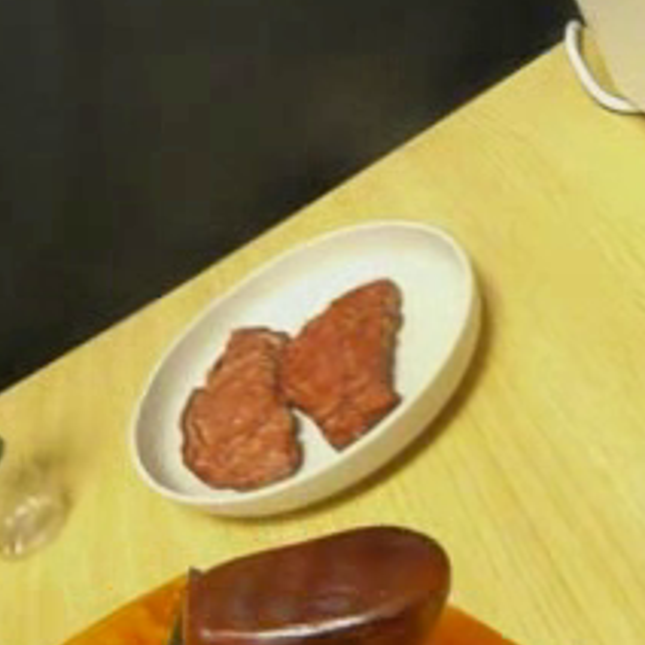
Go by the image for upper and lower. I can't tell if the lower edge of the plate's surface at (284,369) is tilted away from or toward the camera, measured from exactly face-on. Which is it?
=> toward
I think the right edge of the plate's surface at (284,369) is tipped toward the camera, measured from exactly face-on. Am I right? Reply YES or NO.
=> YES
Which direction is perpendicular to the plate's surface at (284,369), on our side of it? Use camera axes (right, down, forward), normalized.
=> x=-0.51, y=-0.67, z=-0.54
